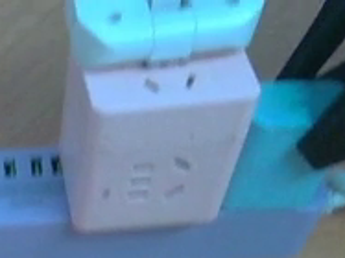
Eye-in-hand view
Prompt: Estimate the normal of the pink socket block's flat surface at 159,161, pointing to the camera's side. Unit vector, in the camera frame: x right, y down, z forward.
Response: x=0.26, y=0.62, z=-0.74

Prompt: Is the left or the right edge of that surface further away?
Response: Right.

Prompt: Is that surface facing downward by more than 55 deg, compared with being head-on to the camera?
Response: Nope.

